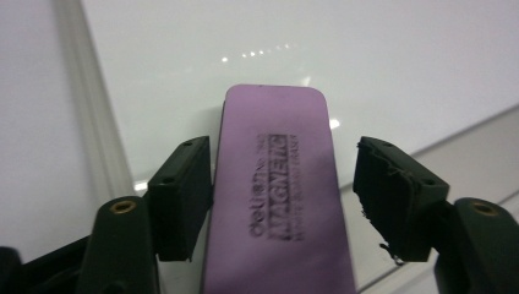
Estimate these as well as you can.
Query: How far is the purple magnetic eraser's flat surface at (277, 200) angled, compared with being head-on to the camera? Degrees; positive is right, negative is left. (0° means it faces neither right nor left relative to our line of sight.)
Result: 6
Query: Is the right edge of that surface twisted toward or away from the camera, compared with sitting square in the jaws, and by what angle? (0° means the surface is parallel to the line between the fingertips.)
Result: Away by 3 deg
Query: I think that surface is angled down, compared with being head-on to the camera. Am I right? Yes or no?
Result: No
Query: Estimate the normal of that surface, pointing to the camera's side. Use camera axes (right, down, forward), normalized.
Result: x=0.04, y=-0.53, z=-0.85
